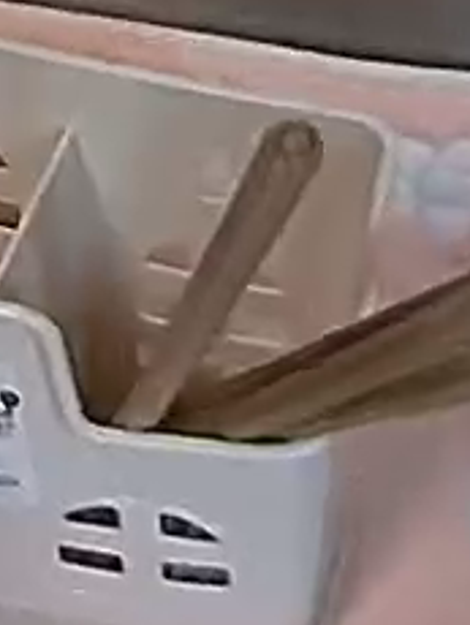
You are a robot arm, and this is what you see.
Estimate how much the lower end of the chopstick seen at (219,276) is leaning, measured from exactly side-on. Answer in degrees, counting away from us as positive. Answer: -6
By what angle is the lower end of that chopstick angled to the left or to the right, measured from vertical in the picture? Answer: 29 degrees to the left.
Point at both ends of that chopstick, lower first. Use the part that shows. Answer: (130,430) and (306,119)
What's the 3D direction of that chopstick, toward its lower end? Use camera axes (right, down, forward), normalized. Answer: x=-0.47, y=0.88, z=-0.09
